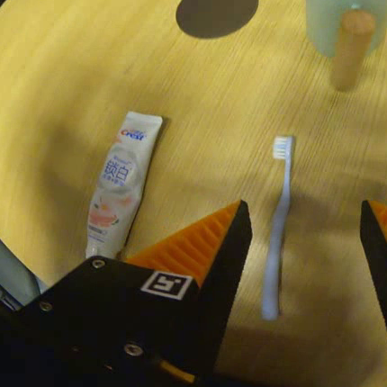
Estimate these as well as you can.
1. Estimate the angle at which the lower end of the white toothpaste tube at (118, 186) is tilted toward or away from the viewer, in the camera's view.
4° away from the viewer.
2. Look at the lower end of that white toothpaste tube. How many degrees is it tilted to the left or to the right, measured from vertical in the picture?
16° to the left.
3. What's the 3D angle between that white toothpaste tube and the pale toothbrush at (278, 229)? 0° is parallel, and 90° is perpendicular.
4°.
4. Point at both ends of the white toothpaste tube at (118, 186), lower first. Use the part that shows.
(102, 262) and (146, 111)
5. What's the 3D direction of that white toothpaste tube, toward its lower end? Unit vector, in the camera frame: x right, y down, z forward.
(-0.26, 0.96, 0.01)
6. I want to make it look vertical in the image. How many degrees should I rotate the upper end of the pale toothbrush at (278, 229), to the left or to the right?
Turn it 8° to the left.
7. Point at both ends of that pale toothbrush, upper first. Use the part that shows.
(291, 136) and (266, 320)
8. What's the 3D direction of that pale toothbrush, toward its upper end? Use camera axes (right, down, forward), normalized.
(0.19, -0.98, -0.01)
